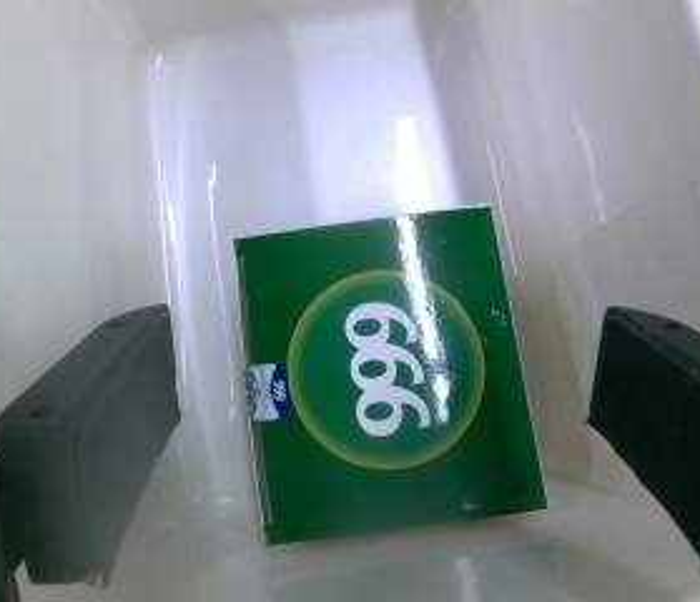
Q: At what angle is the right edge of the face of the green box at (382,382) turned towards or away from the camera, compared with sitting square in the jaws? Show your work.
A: Normal (right, down, forward): x=-0.03, y=-0.16, z=-0.99
Line between the fingertips: x=1.00, y=0.01, z=0.03
Result: towards by 4 degrees
